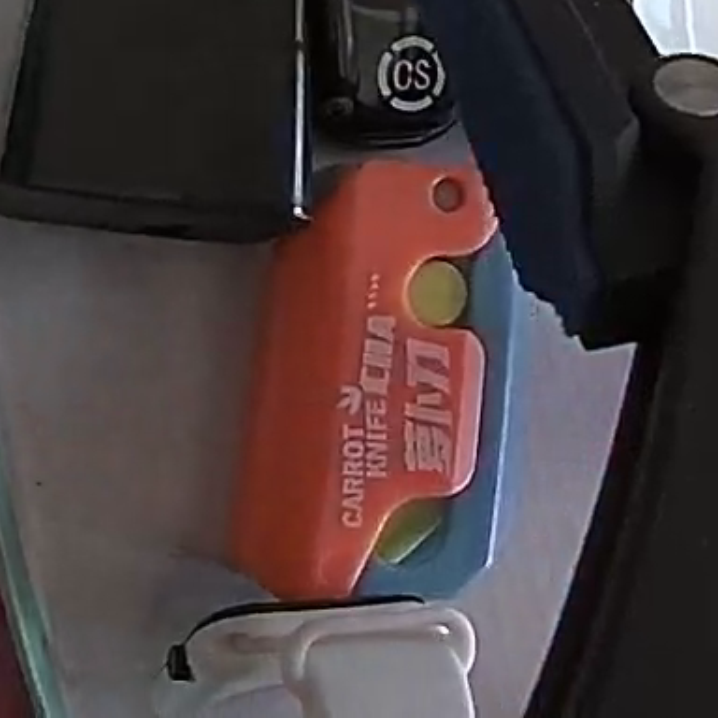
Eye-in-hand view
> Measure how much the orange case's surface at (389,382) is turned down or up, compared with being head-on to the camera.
Down by 3°.
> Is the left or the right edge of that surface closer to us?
Left.
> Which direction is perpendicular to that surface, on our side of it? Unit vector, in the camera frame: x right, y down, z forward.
x=0.35, y=0.03, z=-0.94
